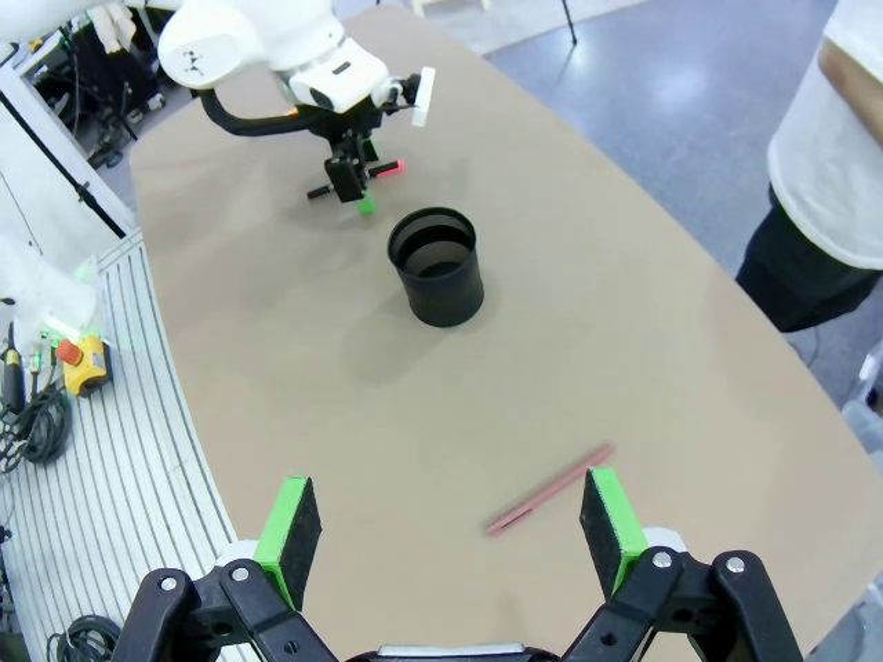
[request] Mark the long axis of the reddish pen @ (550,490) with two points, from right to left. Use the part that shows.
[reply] (612,445) and (486,533)
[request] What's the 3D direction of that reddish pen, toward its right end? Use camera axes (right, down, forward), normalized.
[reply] [0.84, -0.52, 0.15]
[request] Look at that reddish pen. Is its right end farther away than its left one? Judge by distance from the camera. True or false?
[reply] True.
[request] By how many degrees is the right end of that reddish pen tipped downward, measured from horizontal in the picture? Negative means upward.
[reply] -35
